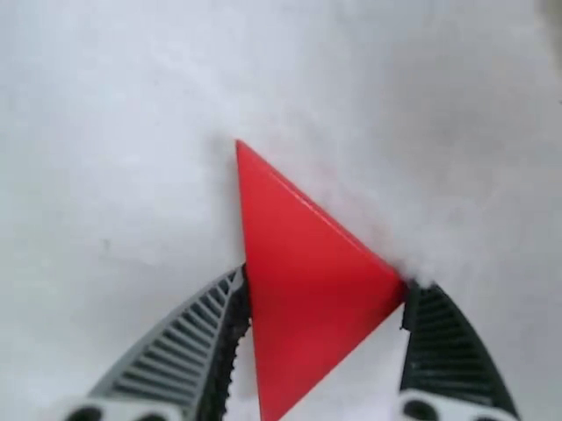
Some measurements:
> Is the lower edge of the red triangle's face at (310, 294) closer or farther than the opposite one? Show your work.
Normal (right, down, forward): [-0.08, 0.35, -0.93]
Result: farther
